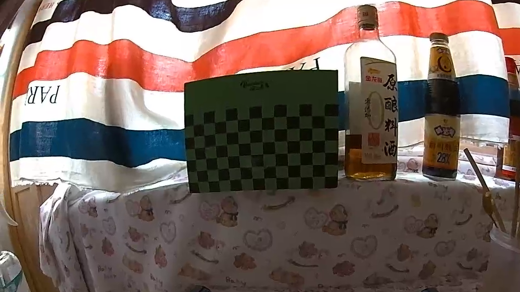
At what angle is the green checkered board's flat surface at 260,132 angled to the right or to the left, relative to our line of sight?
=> To the left by 9 deg.
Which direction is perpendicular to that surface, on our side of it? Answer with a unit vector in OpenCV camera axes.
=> (-0.16, 0.06, -0.98)
